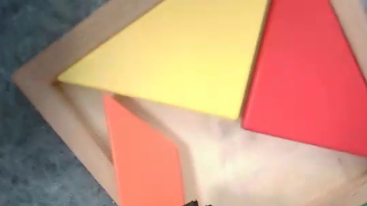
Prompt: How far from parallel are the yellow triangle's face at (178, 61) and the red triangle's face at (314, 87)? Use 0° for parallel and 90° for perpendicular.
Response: 2 degrees

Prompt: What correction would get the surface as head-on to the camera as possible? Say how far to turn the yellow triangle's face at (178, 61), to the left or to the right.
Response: Turn it right by 5 degrees

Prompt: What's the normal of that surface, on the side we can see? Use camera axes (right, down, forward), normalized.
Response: x=-0.08, y=0.12, z=-0.99

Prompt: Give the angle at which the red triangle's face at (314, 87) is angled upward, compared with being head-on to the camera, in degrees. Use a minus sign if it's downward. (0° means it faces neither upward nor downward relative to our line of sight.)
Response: -5

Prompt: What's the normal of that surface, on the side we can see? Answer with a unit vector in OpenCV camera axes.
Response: x=-0.05, y=0.12, z=-0.99

